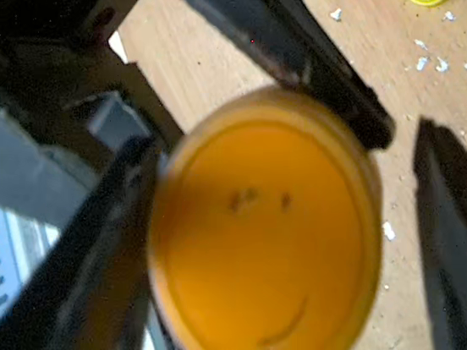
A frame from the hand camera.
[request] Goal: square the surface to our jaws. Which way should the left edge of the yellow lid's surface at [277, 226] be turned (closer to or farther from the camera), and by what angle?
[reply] turn it closer to the camera by 6°
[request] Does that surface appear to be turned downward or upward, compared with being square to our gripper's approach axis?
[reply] up
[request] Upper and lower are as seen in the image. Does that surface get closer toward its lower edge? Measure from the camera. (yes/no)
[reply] no
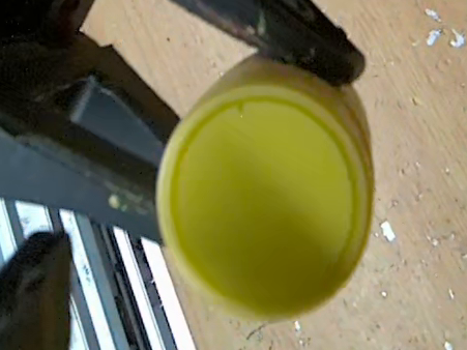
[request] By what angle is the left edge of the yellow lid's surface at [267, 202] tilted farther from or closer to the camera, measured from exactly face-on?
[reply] farther by 7°
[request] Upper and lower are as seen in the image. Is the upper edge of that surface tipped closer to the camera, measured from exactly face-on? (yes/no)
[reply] yes
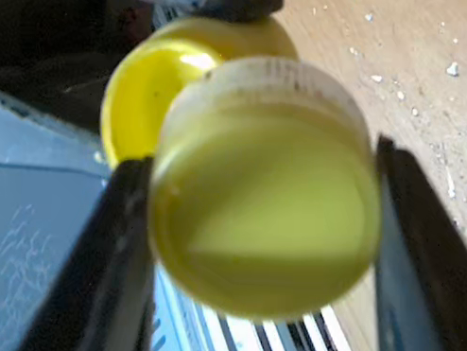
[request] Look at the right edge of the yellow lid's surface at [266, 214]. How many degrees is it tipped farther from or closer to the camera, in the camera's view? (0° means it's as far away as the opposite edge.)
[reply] closer by 3°
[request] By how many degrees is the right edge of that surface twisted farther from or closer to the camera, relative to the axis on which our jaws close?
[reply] closer by 4°
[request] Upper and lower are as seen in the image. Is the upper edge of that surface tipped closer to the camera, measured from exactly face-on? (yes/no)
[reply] yes
